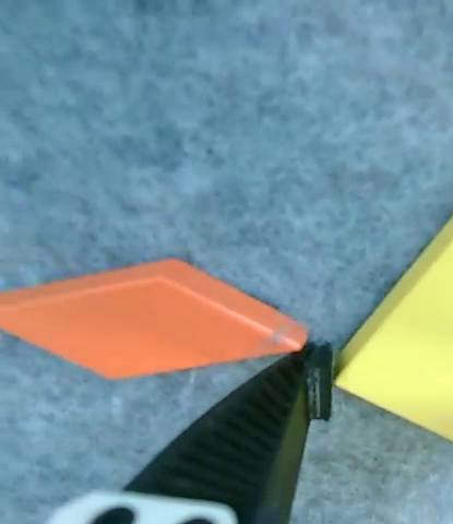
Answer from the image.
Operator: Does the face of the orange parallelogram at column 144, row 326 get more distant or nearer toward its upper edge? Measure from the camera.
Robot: nearer
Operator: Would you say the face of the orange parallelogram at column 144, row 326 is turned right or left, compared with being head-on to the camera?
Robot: left
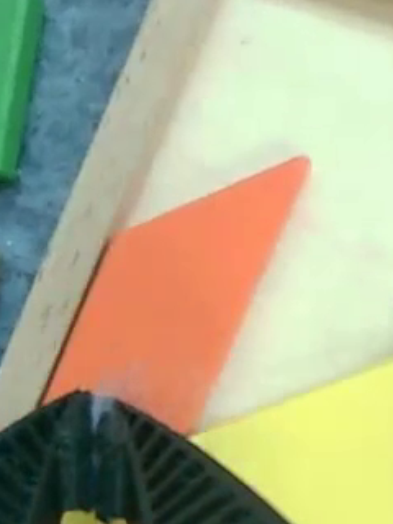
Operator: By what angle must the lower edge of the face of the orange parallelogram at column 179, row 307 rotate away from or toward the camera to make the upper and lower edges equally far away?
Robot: turn it 1° away from the camera
